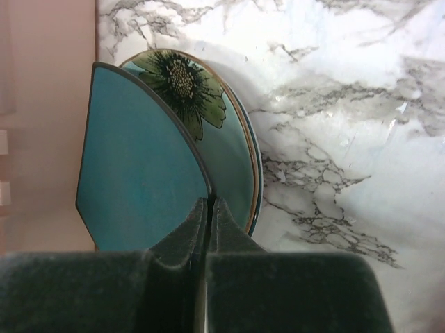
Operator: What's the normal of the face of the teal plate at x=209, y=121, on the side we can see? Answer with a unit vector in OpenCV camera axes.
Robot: [-0.58, 0.08, -0.81]
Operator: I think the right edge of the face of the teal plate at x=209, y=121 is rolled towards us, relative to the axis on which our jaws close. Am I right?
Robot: yes
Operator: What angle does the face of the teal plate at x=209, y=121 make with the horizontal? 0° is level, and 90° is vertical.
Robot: 2 degrees
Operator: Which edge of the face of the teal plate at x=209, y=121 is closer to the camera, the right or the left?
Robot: right
